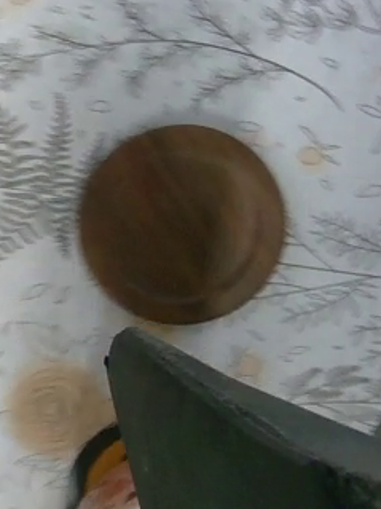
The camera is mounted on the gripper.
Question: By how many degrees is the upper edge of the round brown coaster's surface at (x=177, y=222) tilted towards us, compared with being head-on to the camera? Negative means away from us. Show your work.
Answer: Normal (right, down, forward): (0.16, -0.01, -0.99)
Result: -3

